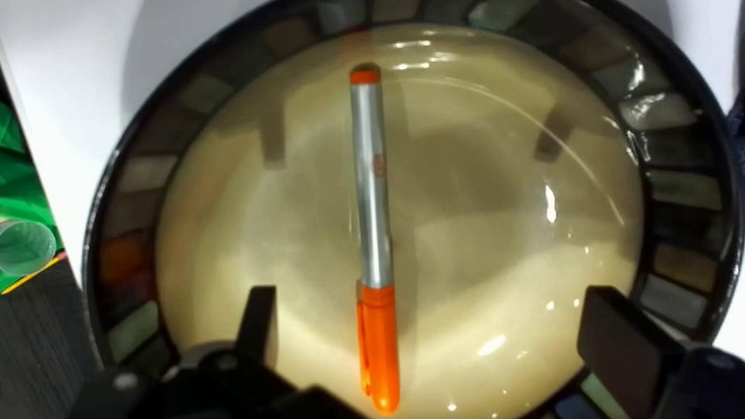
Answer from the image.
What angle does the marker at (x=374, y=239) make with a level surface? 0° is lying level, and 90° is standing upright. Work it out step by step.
Ends: lower (x=382, y=414); upper (x=366, y=65)
Axis, upper to lower (right, down, forward): (0.05, 0.96, 0.28)
Up: (0.15, 0.30, -0.94)
Result: 2 degrees
